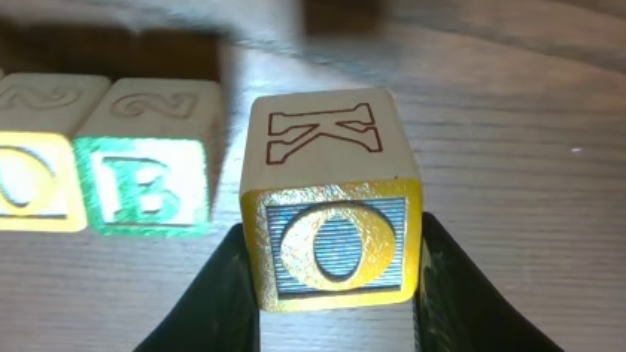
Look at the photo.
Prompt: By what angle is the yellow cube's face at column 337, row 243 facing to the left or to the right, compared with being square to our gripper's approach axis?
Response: Right by 3°

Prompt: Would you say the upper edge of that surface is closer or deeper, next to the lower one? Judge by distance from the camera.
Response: Closer

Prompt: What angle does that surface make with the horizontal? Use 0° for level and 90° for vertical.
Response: 9°

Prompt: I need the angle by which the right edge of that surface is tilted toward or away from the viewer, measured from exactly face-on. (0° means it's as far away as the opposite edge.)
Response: Away by 5°

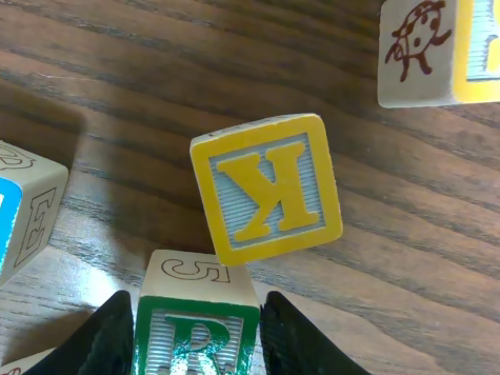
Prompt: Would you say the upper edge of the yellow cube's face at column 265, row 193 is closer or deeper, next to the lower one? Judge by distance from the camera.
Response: Closer

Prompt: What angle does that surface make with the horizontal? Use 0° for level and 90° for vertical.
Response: 0°

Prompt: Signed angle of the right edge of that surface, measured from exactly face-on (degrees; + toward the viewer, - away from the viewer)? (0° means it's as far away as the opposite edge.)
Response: -13

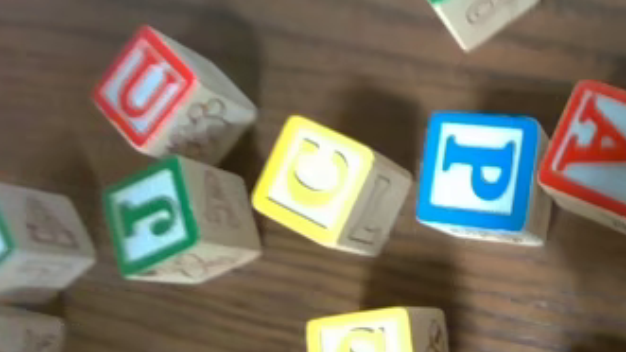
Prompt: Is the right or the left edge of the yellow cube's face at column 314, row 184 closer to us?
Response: Right

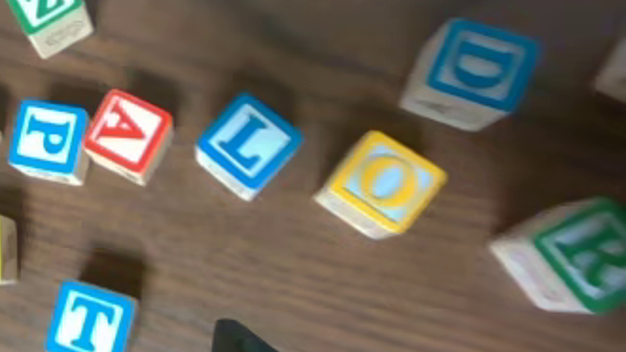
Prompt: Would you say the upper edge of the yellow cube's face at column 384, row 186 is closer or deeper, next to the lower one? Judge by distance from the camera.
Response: Deeper

